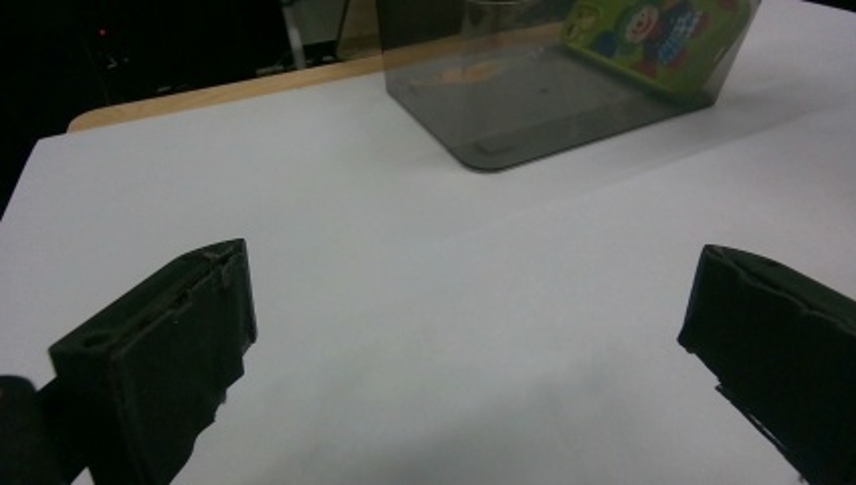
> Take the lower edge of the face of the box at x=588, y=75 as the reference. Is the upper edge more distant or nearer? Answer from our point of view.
Nearer.
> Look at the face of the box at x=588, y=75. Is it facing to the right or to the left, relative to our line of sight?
Right.
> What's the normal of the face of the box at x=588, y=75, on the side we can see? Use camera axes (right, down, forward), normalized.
[0.43, 0.59, -0.68]
